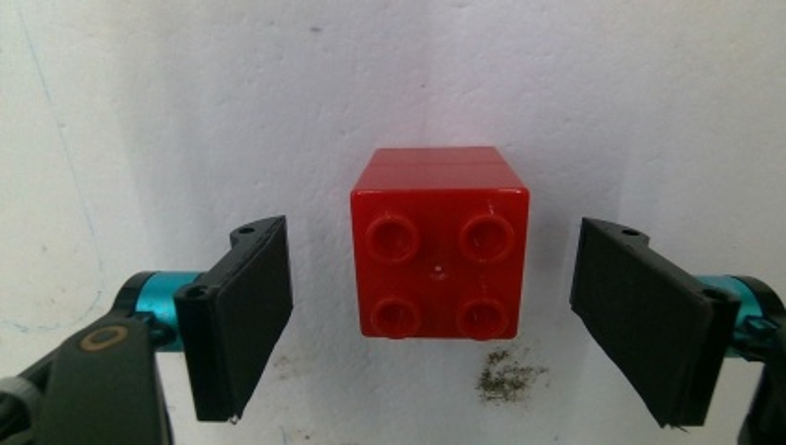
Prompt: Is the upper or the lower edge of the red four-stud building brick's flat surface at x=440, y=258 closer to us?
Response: Upper.

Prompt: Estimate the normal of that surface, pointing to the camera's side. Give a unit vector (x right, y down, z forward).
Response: x=-0.06, y=0.31, z=-0.95

